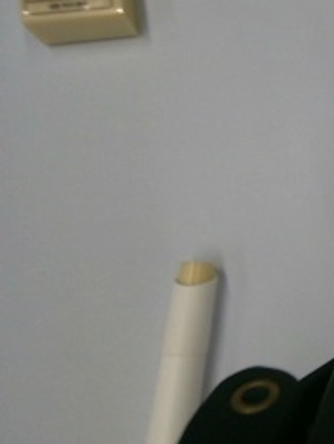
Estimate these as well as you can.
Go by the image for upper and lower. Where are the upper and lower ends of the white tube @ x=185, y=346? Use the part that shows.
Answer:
x=198, y=261 and x=170, y=443
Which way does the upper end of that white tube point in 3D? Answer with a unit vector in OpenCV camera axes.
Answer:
x=0.15, y=-0.98, z=0.12
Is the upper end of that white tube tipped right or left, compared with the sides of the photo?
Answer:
Right
